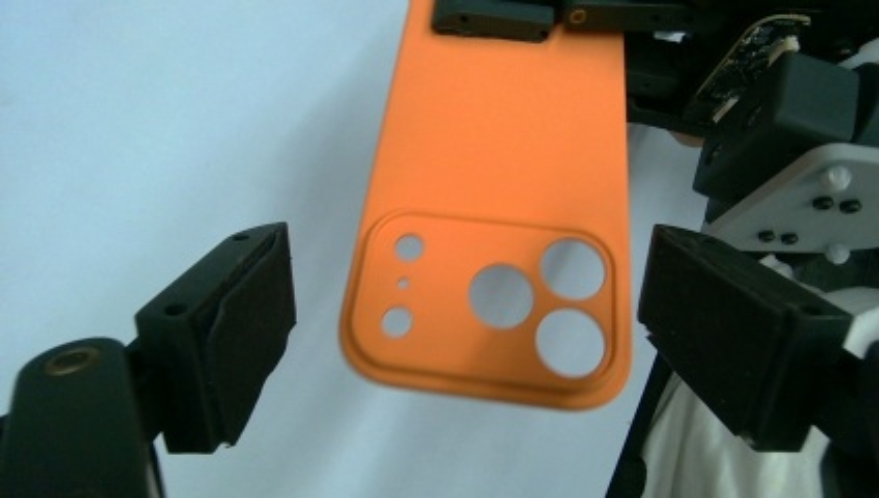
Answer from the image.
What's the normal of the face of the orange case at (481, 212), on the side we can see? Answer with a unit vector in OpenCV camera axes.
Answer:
(-0.03, -0.37, -0.93)
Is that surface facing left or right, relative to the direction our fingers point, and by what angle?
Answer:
2° left
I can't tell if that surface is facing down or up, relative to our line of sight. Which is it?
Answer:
up
